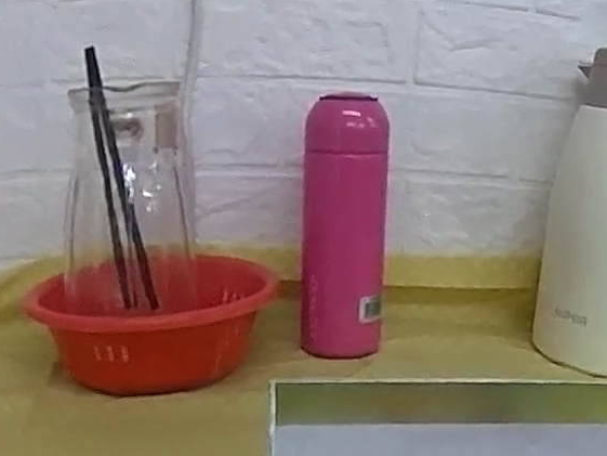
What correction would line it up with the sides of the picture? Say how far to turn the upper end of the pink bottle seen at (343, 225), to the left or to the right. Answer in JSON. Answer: {"turn": "left", "degrees": 3}
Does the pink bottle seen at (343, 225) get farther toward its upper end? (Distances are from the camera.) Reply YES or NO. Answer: NO
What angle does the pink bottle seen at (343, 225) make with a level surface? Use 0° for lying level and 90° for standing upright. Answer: 88°
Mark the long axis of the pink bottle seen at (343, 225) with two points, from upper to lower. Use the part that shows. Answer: (351, 93) and (335, 357)
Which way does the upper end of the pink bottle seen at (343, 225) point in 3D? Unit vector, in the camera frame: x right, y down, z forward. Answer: x=0.04, y=-0.99, z=-0.16
